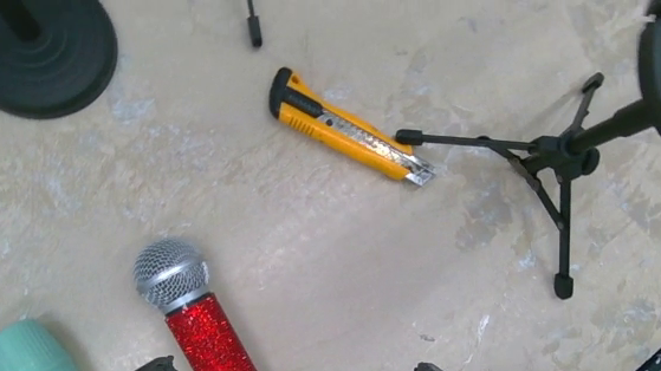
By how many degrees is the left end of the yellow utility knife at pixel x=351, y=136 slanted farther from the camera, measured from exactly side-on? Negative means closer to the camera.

-6

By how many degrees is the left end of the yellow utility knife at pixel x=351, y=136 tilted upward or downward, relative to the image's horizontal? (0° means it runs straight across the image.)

upward by 28 degrees

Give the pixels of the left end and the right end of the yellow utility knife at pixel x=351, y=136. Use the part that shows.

x=268, y=92 and x=431, y=179

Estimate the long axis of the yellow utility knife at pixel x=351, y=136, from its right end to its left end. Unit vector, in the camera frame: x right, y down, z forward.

(-0.89, -0.45, -0.10)

